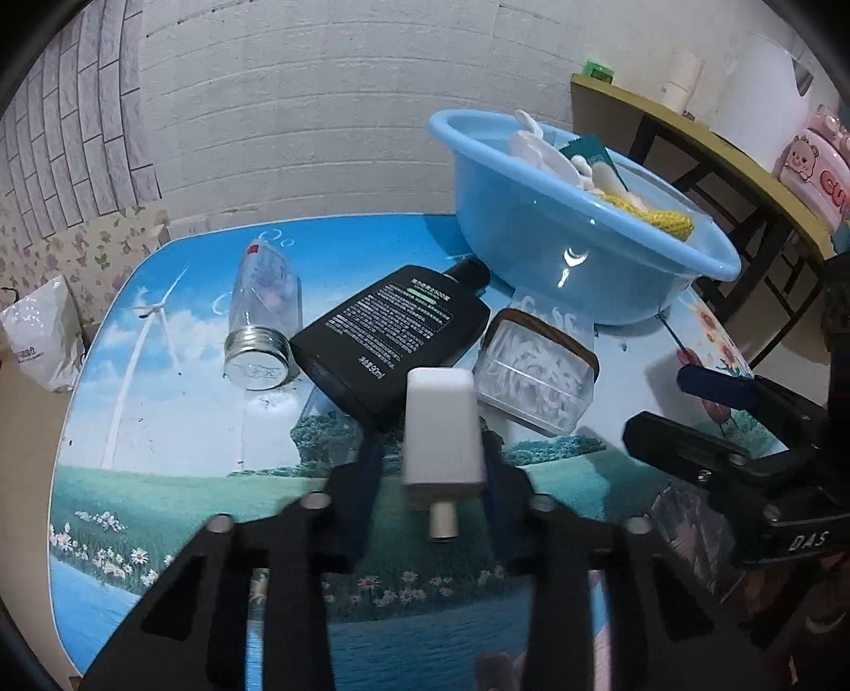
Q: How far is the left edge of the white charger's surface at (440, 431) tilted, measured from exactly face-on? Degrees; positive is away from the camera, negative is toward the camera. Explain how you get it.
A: Normal (right, down, forward): (0.03, -0.67, -0.74)
Result: -5
